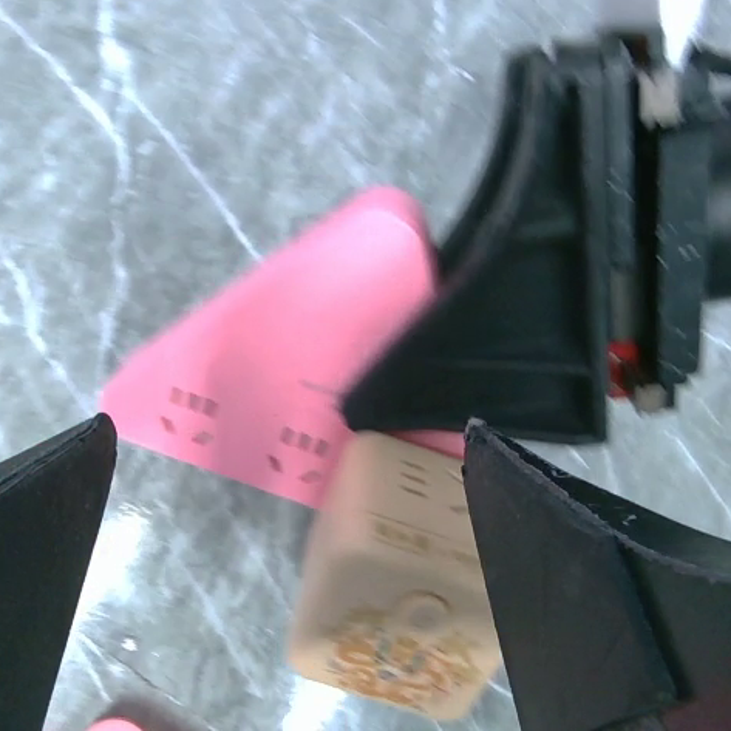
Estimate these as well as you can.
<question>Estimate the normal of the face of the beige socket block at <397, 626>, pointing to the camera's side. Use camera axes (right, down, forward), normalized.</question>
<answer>(-0.10, 0.41, -0.90)</answer>
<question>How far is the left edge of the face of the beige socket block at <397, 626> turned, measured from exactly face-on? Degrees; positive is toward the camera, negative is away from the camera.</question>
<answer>-6</answer>
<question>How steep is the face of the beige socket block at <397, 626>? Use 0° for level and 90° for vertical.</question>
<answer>40 degrees</answer>
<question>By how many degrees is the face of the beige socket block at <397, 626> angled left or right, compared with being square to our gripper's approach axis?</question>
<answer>left by 11 degrees</answer>
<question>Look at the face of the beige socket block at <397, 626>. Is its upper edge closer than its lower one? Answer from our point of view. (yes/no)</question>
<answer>yes</answer>
